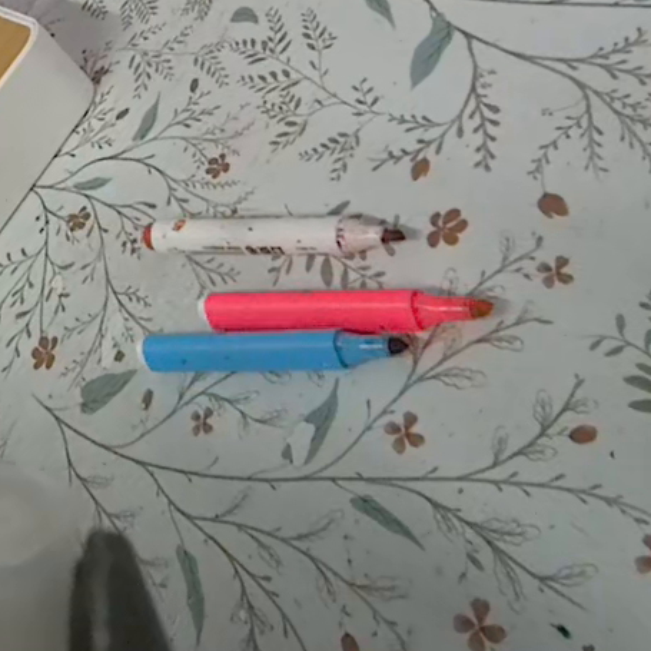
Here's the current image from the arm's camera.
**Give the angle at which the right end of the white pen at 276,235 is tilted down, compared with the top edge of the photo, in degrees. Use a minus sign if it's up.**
-1

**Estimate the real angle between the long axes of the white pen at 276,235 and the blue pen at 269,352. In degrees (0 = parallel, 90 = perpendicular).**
5°

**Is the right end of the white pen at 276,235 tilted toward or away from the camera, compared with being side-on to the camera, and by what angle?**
toward by 31°

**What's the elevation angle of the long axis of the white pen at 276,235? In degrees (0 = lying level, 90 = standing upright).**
2°

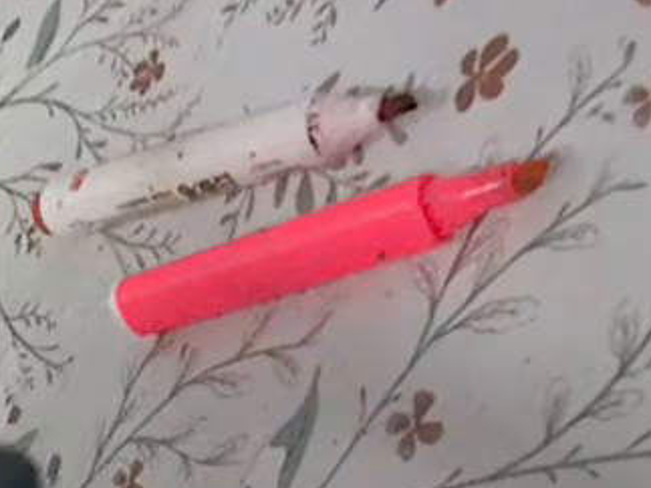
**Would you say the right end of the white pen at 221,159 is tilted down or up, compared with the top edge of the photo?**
up

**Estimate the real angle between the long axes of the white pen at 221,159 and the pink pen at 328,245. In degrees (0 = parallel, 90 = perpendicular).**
6°

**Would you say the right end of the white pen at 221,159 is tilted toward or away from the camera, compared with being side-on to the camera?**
toward

